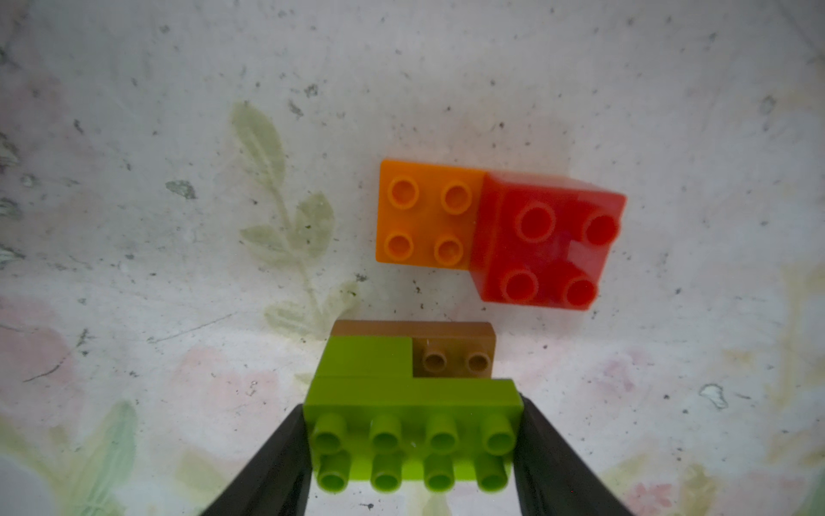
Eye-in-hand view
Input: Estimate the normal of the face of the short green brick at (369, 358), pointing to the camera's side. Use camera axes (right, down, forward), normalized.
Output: [0.02, -0.92, -0.38]
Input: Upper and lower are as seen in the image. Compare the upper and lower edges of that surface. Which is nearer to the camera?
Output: lower
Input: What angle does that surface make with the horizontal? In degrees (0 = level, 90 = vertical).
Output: 90 degrees
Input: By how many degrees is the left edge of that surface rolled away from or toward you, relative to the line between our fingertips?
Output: 0 degrees
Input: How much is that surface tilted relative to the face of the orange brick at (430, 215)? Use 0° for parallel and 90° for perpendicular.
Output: 88 degrees
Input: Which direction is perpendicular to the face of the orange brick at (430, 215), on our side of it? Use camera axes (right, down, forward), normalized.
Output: [0.04, 0.35, -0.93]
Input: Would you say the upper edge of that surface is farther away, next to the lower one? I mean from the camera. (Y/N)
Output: N
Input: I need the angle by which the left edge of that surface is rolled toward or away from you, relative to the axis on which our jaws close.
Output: toward by 2 degrees
